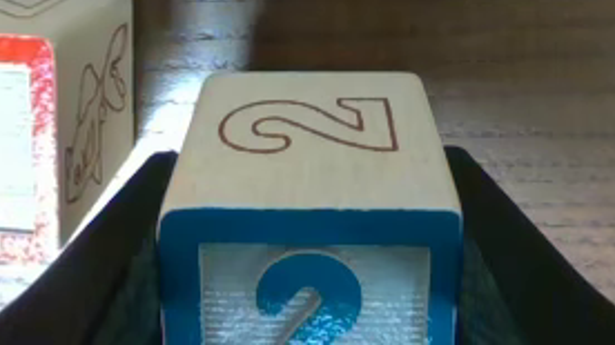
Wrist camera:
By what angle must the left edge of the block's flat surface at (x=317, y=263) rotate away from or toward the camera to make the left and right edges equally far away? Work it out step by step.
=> Normal (right, down, forward): x=-0.01, y=0.44, z=-0.90
Result: 0 degrees
